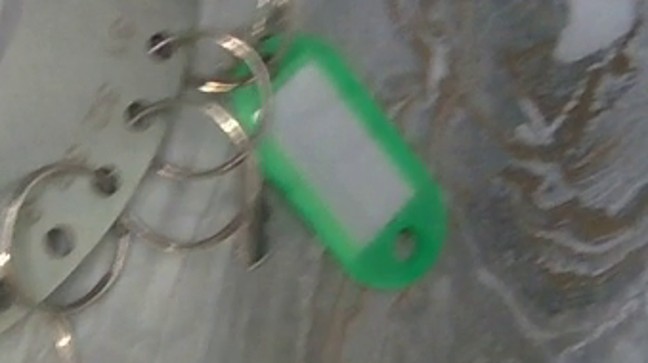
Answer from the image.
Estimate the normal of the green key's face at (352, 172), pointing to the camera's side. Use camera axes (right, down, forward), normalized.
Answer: (0.47, -0.07, -0.88)
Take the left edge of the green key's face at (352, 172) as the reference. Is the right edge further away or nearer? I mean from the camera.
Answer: Further away.
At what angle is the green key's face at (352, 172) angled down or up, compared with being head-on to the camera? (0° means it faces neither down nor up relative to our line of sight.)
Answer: Up by 5 deg.
